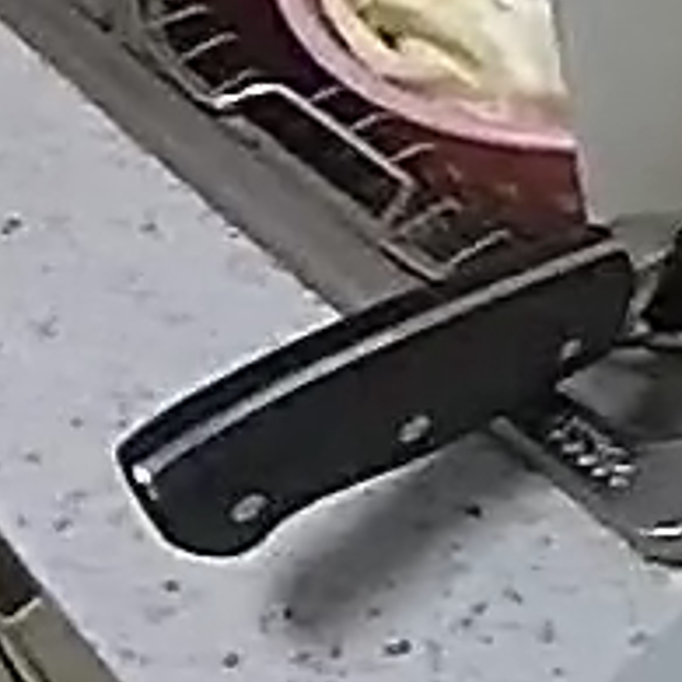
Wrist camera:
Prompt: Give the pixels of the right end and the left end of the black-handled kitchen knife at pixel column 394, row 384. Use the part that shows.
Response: column 654, row 265 and column 139, row 510

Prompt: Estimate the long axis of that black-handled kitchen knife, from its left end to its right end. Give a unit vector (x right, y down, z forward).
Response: [0.85, -0.36, 0.39]

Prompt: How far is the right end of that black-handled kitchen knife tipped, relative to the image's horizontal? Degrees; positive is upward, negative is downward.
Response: 25

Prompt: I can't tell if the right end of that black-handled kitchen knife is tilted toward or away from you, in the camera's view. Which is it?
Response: away

